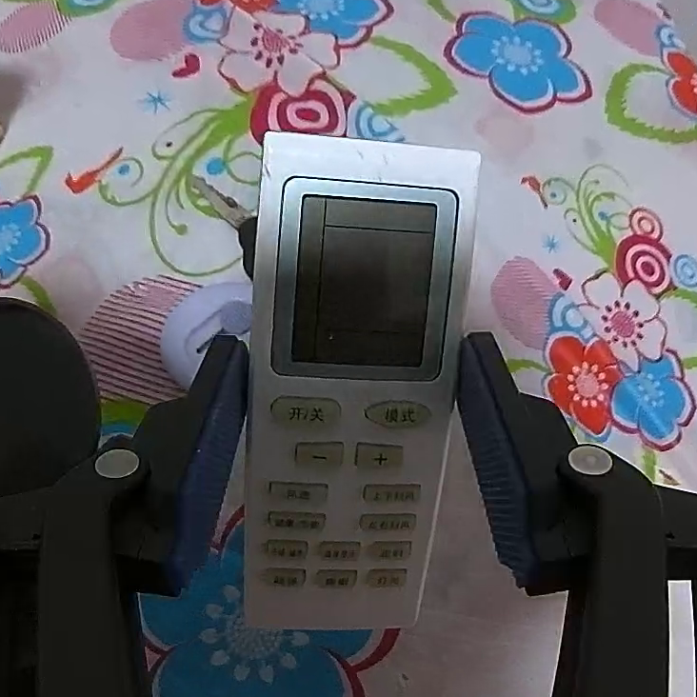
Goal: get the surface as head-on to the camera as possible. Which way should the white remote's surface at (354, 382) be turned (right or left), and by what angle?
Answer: turn it 5° left
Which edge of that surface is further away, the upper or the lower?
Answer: the lower edge
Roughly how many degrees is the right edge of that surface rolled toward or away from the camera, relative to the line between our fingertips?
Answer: 5° away from the camera
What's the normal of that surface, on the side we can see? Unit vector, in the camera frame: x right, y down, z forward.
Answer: x=0.08, y=0.32, z=-0.94
